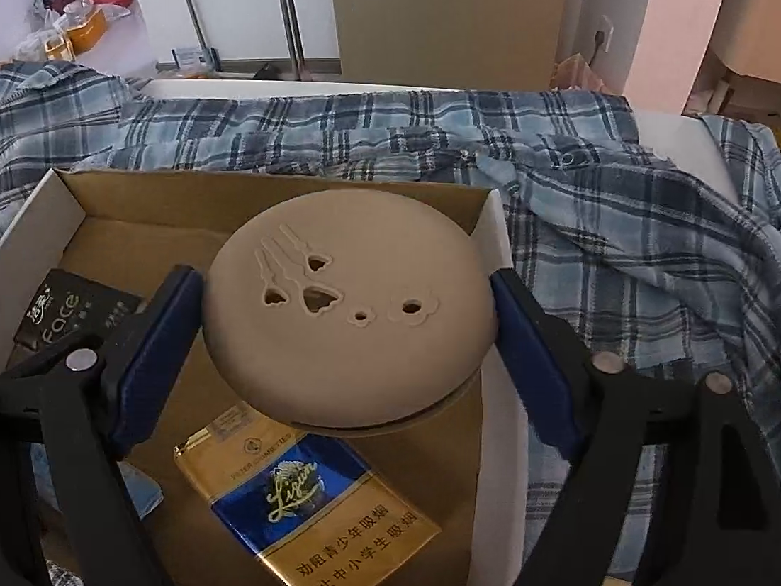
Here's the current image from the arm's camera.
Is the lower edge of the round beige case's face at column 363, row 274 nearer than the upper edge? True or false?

true

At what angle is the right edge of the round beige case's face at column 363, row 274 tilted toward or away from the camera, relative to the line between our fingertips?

4° toward

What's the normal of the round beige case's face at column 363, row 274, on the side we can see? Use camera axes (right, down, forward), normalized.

[0.01, -0.59, -0.81]

